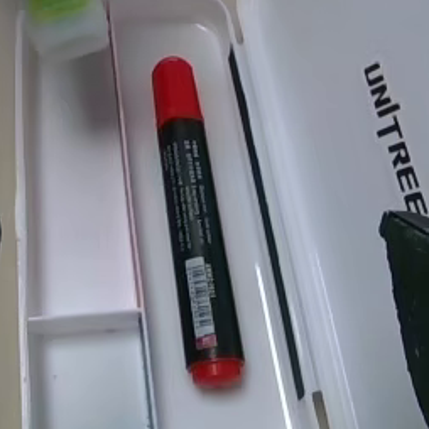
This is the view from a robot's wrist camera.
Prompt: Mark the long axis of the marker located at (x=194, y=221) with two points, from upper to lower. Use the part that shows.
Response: (x=169, y=57) and (x=220, y=388)

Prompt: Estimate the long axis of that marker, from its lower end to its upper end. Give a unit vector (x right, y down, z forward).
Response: (-0.15, -0.88, 0.45)

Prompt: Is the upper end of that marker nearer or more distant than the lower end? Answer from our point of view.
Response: More distant

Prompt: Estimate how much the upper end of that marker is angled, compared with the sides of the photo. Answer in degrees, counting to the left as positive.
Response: 9

